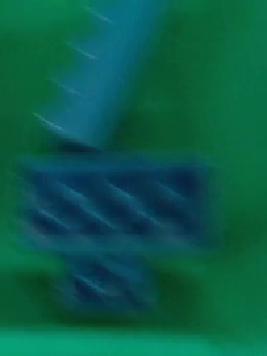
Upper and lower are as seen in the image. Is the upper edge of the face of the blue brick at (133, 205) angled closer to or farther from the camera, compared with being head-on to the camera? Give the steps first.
Normal (right, down, forward): (0.14, -0.32, -0.94)
Result: farther
